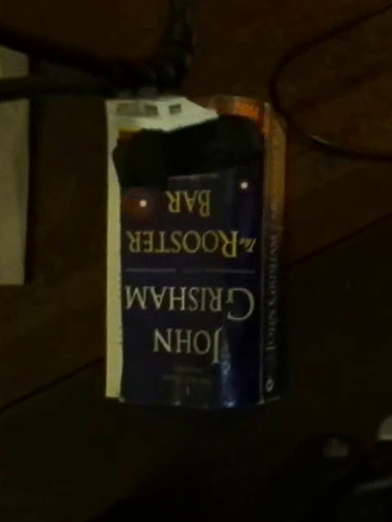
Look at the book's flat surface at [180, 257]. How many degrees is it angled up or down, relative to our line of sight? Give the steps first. Normal (right, down, forward): x=-0.59, y=-0.06, z=-0.80
Result: up by 4°
